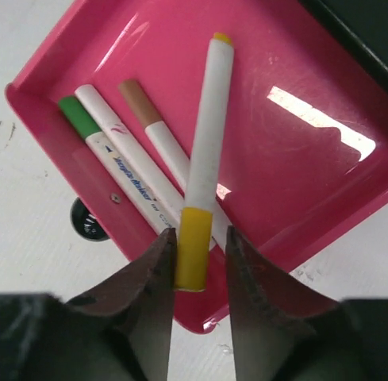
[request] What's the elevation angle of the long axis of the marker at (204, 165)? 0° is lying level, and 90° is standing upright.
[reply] 20°
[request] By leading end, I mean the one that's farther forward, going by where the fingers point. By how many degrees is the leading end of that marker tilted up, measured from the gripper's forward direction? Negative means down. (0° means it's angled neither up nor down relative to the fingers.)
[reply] 19
